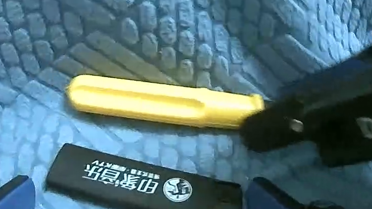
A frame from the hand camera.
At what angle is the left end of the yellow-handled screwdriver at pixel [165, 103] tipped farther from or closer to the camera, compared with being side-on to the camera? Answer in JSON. {"direction": "closer", "degrees": 4}
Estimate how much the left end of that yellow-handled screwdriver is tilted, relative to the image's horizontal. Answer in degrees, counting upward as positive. 7
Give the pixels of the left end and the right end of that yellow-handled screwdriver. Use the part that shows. [66, 90] and [263, 116]
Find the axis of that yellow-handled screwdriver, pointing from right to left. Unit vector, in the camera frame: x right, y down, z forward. [-0.98, -0.13, -0.12]
